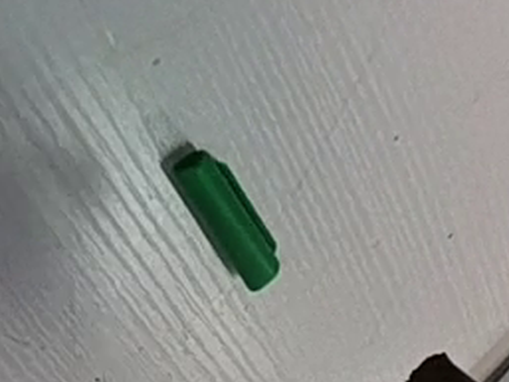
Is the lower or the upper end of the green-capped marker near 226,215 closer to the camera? upper
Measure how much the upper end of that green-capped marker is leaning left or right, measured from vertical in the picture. left by 36 deg
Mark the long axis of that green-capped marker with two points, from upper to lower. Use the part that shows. 179,150 and 273,280
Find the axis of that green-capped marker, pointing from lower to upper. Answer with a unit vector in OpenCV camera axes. (-0.53, -0.76, -0.39)
